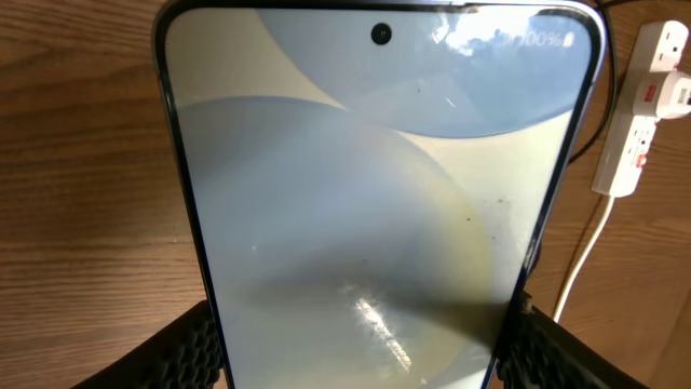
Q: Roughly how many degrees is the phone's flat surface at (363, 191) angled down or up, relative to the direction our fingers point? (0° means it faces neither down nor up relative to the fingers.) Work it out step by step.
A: Normal (right, down, forward): x=-0.02, y=0.48, z=-0.88
Fingers: x=0.01, y=-0.44, z=0.90
Result: 2° down
